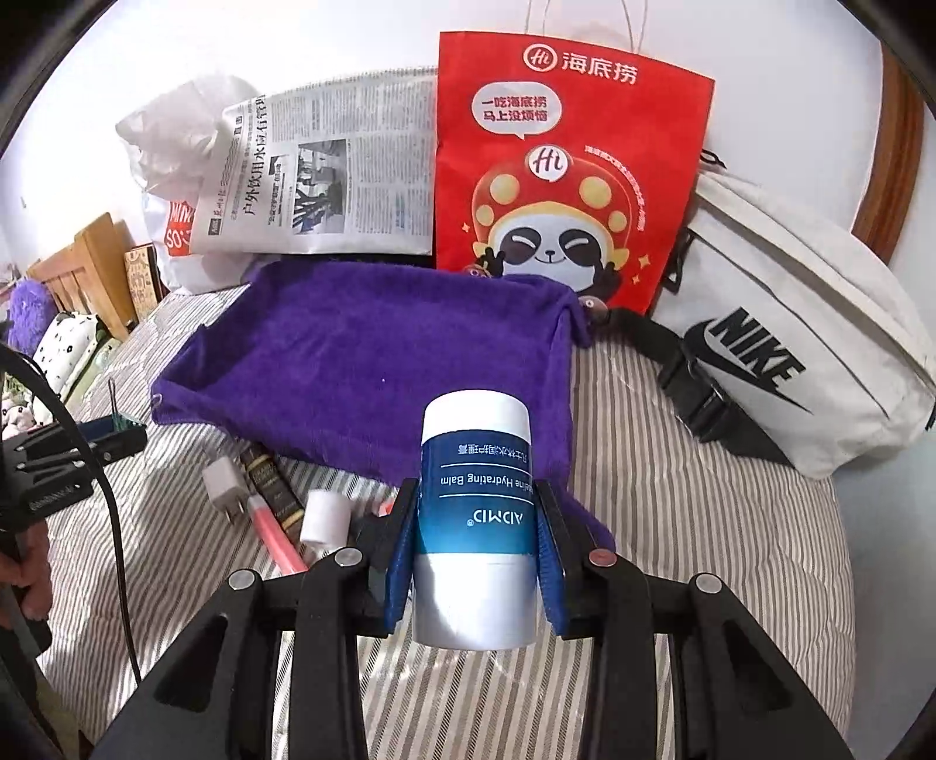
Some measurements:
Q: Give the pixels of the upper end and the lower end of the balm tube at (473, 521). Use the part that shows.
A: (474, 390) and (471, 650)
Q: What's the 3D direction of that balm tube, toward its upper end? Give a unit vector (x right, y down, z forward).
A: x=0.02, y=-0.86, z=0.52
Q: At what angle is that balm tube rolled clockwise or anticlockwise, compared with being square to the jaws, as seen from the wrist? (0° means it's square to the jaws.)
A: 1° clockwise
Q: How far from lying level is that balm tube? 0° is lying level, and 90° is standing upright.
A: 13°
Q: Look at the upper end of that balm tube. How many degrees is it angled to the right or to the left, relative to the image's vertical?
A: 1° to the right
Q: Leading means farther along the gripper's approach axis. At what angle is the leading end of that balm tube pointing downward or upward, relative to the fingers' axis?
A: 47° upward
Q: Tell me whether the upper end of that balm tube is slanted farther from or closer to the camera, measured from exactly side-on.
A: Farther from the camera
